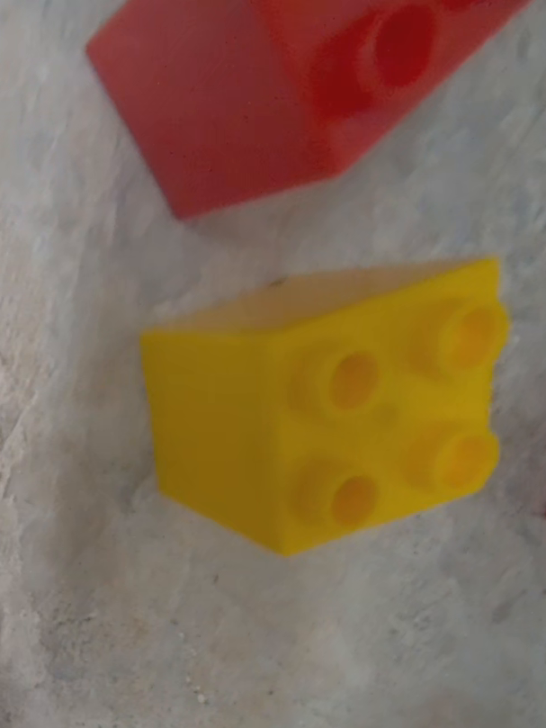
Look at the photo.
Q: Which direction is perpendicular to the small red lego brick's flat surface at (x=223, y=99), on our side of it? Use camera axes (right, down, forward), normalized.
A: x=-0.62, y=0.60, z=-0.50
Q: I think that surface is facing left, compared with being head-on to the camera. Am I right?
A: Yes.
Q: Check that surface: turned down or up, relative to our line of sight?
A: Down.
